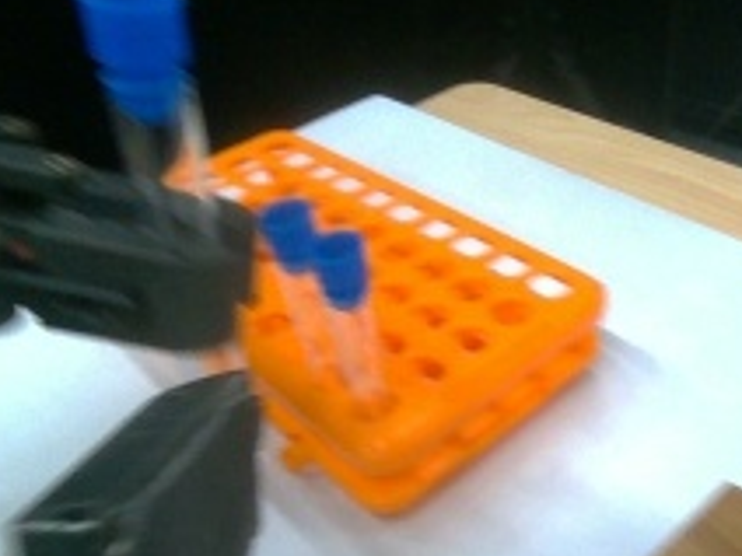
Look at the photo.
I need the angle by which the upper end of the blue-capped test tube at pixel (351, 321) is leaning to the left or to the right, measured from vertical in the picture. To the left by 11°
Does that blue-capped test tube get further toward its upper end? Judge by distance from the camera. No
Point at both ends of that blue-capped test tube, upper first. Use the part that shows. (334, 232) and (368, 408)
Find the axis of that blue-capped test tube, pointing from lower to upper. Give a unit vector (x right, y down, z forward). x=-0.11, y=-0.73, z=-0.67
